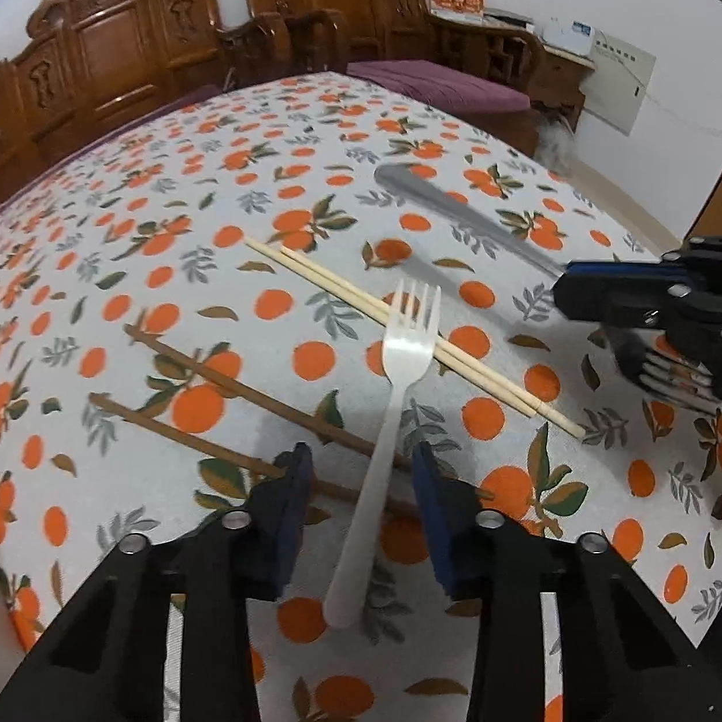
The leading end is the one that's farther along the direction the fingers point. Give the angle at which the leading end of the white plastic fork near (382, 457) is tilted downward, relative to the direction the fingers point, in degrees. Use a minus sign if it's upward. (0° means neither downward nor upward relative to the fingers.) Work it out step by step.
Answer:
Ends: upper (421, 282); lower (336, 628)
Axis, lower to upper (right, down, forward): x=0.25, y=-0.84, z=0.49
Fingers: x=0.00, y=-0.26, z=0.97
Result: -45
